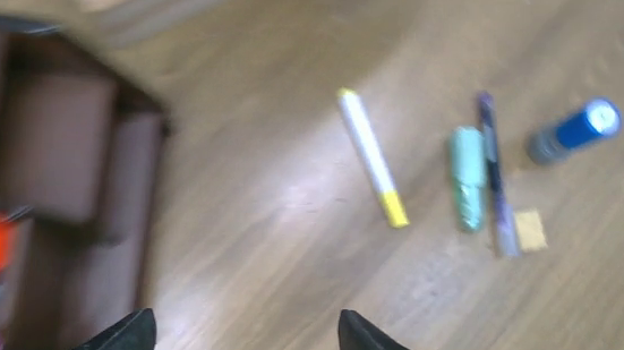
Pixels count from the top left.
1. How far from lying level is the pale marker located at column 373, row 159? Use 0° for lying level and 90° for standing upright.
0°.
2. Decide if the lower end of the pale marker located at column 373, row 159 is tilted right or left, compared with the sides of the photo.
Right.
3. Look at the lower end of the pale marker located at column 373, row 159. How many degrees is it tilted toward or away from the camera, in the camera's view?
11° toward.
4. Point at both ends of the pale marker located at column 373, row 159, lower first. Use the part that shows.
column 401, row 227 and column 344, row 88
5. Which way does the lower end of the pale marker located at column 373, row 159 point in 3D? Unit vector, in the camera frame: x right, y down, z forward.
x=0.37, y=0.91, z=-0.21
